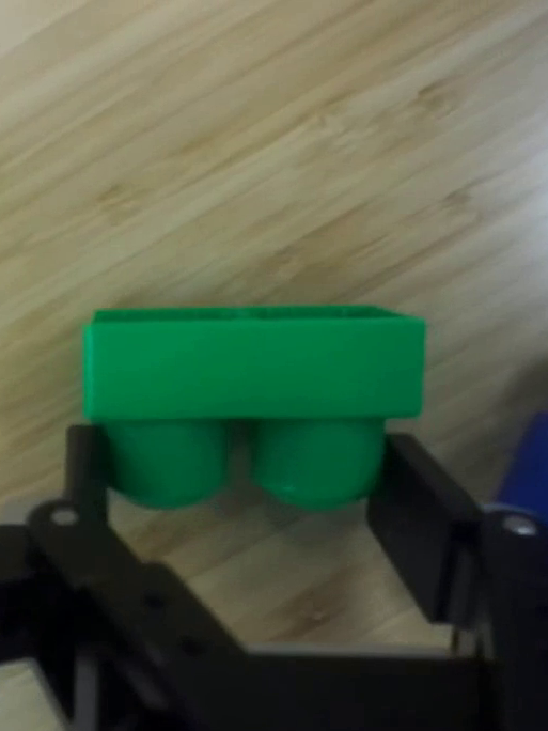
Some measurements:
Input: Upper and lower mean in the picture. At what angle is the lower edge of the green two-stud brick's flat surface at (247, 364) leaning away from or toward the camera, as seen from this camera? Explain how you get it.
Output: Normal (right, down, forward): (0.13, 0.05, -0.99)
Result: Away by 3 deg.
